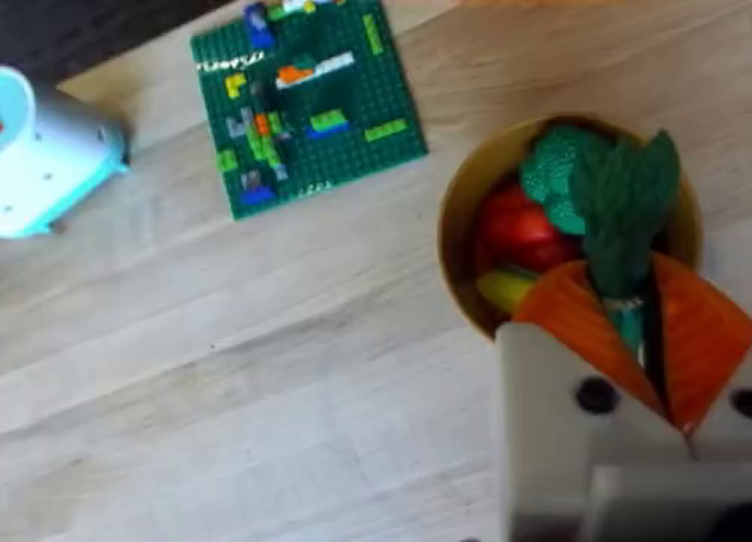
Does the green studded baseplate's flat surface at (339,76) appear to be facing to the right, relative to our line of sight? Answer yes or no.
No
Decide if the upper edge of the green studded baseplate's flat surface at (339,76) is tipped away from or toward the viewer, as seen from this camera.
Away
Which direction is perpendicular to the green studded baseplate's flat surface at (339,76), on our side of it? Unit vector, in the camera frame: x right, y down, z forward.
x=-0.32, y=-0.14, z=-0.94
